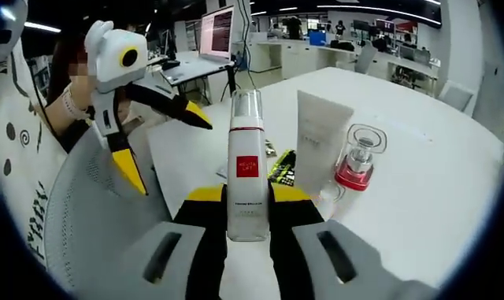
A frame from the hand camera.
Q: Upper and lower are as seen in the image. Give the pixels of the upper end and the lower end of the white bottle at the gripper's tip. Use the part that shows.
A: (247, 90) and (247, 240)
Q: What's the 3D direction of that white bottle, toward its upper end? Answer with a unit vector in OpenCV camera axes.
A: (-0.02, -0.92, 0.40)
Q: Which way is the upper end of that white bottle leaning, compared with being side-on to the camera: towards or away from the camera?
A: away
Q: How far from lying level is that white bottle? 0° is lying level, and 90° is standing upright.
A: 26 deg
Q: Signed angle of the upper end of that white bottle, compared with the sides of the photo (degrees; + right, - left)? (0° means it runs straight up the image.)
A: 0
